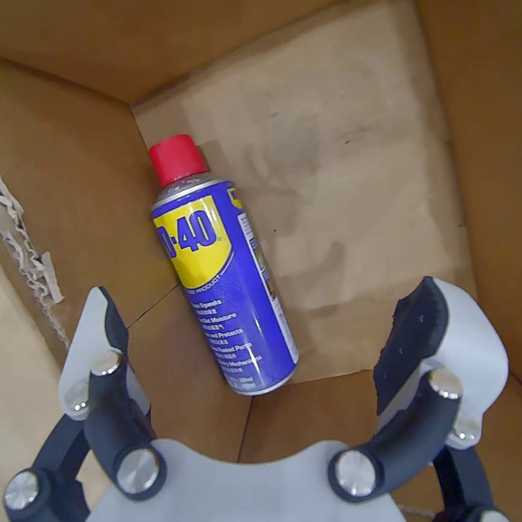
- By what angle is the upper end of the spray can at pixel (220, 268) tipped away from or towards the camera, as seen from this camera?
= towards by 8 degrees
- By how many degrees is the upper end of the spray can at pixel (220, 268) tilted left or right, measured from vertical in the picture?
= left by 23 degrees
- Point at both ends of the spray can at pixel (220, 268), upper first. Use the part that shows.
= (166, 139) and (272, 390)
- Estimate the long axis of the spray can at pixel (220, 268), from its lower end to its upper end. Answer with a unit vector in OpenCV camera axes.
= x=-0.36, y=-0.92, z=-0.14
